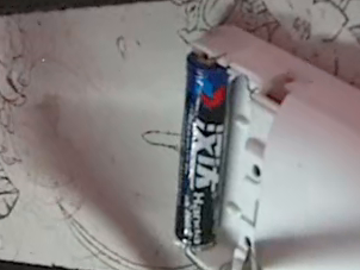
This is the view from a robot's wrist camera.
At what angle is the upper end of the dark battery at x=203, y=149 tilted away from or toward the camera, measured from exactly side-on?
32° toward the camera.
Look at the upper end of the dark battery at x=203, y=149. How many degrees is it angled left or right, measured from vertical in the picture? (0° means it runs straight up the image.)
5° right.
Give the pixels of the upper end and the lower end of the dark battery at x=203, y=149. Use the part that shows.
x=211, y=54 and x=194, y=246
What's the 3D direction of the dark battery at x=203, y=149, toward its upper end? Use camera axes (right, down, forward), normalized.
(0.07, -0.86, -0.51)
